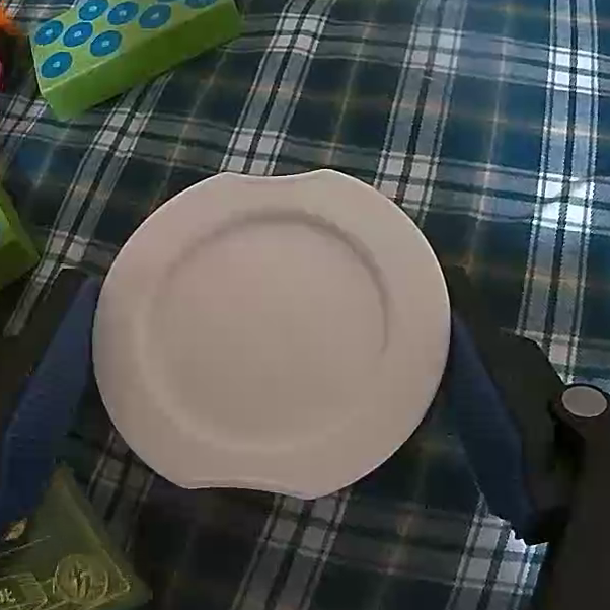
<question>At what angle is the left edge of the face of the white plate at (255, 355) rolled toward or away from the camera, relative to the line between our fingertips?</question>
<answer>6 degrees away</answer>
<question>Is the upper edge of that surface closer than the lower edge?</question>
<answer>no</answer>
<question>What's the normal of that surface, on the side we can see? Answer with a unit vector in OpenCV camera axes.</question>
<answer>[-0.05, -0.33, -0.94]</answer>
